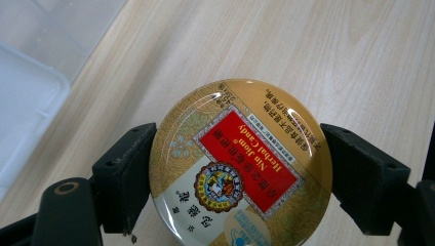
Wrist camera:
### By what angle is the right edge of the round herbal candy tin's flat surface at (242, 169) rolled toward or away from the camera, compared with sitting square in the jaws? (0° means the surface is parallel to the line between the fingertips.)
0°

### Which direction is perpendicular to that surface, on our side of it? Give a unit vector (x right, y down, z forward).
(0.01, -0.12, -0.99)

